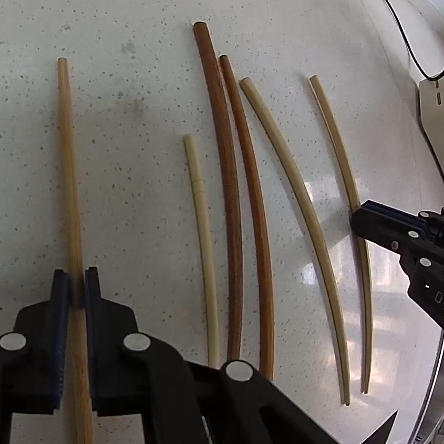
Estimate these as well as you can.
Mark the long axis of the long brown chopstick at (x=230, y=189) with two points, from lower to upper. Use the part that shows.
(x=233, y=360) and (x=199, y=21)

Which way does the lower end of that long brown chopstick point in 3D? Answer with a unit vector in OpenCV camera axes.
x=0.08, y=1.00, z=0.00

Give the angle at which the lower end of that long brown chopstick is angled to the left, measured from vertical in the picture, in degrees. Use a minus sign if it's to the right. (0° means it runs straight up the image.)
-6

